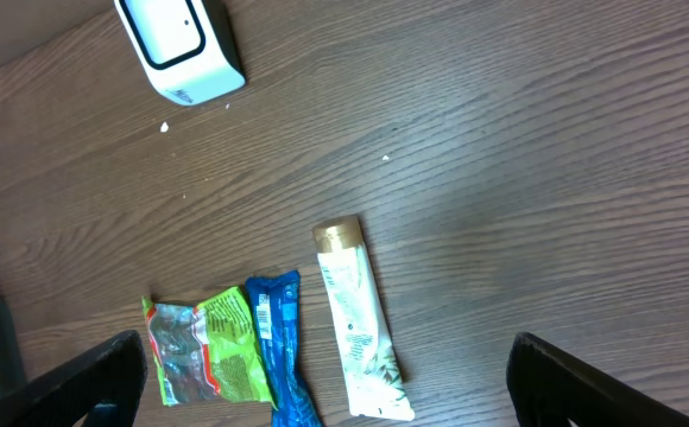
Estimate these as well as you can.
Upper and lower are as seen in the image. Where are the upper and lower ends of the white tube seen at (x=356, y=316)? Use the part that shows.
(x=334, y=220) and (x=382, y=426)

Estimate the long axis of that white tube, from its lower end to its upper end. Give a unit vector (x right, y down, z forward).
(-0.22, -0.97, -0.06)

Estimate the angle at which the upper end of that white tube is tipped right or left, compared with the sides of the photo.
left by 13°

